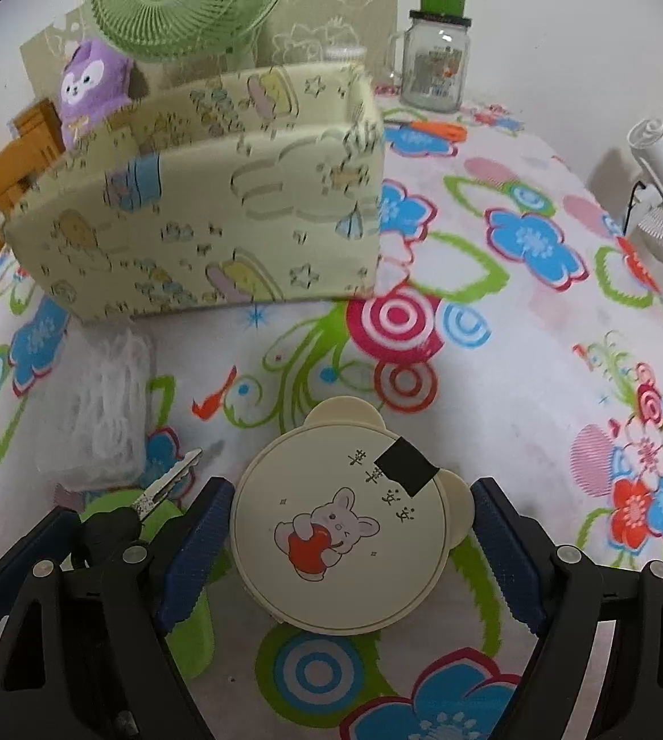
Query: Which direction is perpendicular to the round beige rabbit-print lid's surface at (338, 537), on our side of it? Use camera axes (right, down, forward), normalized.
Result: x=-0.11, y=-0.40, z=-0.91
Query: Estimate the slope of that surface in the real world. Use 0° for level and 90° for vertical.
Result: 5°
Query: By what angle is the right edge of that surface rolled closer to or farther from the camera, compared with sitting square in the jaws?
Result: Closer to the camera by 4°
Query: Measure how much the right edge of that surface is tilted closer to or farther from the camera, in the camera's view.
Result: Closer to the camera by 6°
